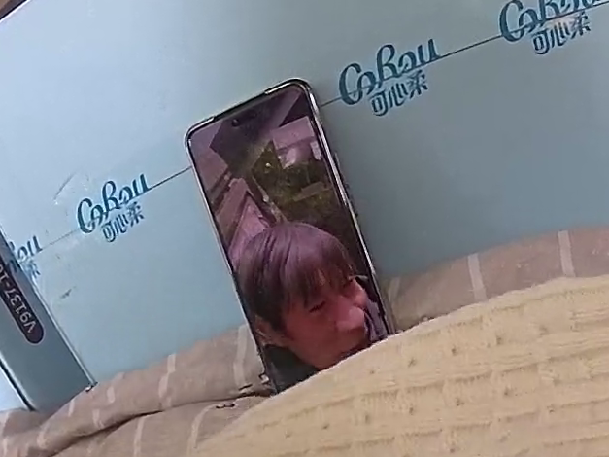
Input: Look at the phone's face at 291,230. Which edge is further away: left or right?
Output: the left edge
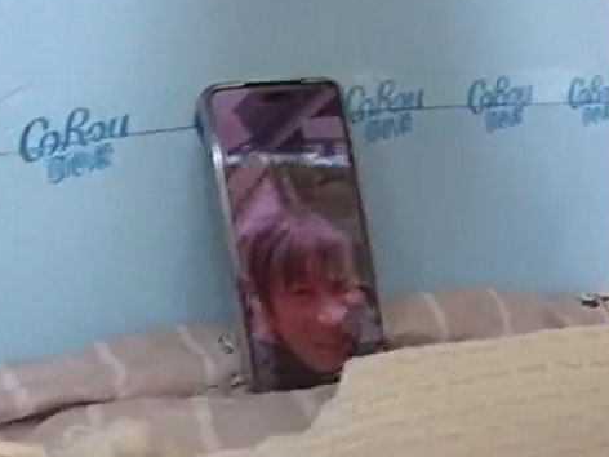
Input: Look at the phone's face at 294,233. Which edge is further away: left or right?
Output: the right edge
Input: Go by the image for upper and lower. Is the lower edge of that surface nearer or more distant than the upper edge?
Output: nearer
